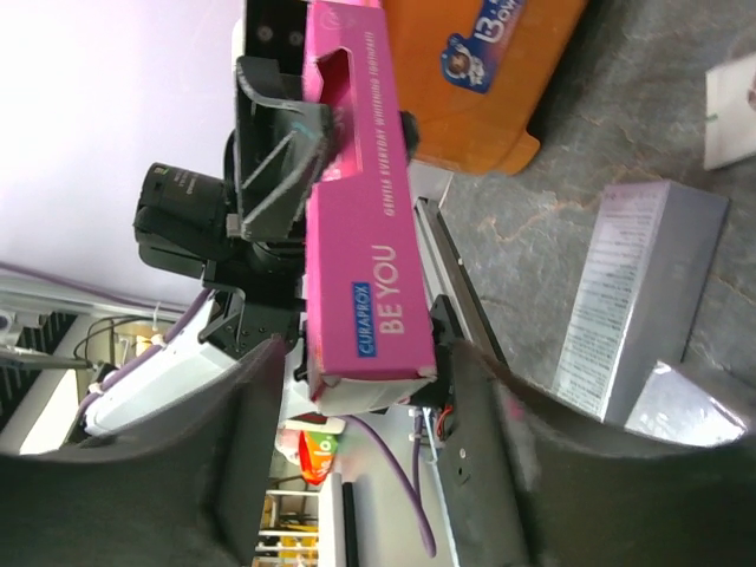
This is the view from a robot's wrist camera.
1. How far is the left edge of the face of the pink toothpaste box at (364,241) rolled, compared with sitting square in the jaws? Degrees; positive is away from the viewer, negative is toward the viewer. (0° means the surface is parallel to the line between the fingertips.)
-9
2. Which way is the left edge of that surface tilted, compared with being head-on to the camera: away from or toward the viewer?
Toward.
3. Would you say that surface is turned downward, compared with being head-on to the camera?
No.
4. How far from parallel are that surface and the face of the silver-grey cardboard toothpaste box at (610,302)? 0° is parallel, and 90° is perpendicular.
81°.
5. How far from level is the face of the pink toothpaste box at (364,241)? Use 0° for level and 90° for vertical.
82°.
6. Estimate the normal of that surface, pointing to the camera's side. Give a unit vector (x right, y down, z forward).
[0.17, -0.43, -0.89]
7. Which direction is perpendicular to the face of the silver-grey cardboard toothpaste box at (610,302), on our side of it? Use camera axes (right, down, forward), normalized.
[-0.95, -0.18, -0.27]
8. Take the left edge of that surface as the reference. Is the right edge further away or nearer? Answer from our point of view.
Nearer.
